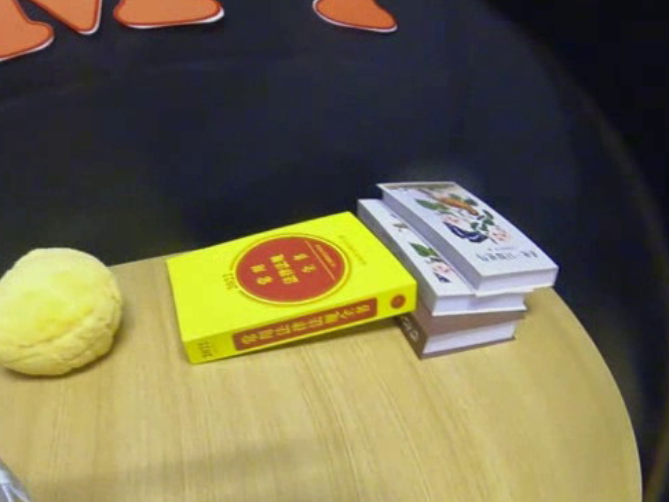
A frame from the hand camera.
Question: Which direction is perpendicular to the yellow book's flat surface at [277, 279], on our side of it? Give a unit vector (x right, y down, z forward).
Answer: (-0.05, -0.83, -0.56)

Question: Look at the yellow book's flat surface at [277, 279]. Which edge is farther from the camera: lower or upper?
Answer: upper

